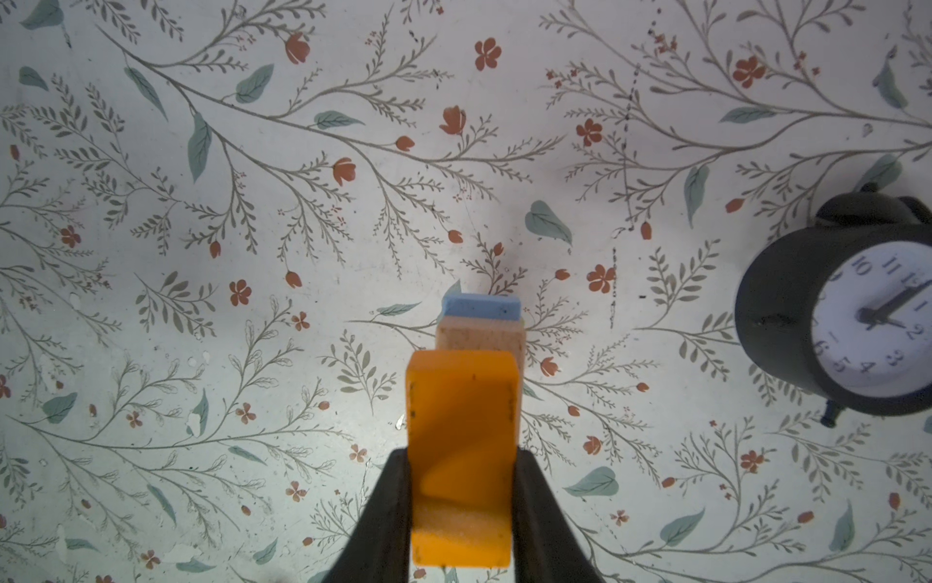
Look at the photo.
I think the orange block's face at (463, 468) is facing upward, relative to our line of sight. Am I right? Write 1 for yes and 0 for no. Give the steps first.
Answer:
Normal (right, down, forward): (-0.04, 0.23, -0.97)
Result: 0
